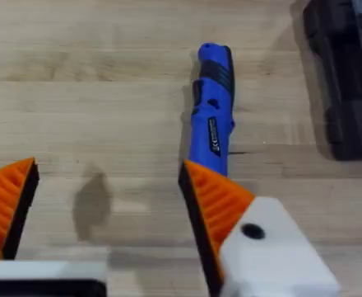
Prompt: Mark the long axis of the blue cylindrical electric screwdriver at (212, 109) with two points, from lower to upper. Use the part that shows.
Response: (206, 173) and (218, 42)

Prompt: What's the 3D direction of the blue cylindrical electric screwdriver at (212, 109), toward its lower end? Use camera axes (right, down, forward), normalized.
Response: [-0.11, 0.95, -0.28]

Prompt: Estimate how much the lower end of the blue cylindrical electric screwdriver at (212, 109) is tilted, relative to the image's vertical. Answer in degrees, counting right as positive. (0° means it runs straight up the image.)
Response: -5

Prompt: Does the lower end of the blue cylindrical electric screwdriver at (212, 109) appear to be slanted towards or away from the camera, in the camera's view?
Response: Towards.

